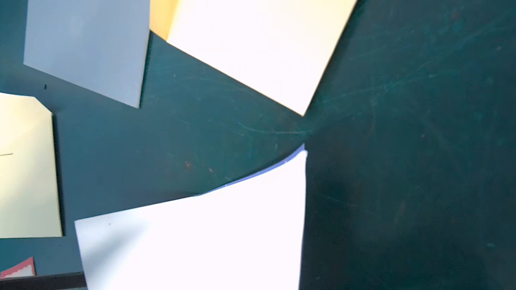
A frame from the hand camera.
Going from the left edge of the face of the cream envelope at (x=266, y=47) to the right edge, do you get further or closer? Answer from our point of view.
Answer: Closer
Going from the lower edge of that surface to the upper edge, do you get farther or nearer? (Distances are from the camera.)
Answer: Farther
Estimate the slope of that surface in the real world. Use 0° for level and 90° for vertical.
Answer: 1 deg
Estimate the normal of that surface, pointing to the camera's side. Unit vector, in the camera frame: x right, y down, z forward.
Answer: (-0.57, -0.14, -0.81)
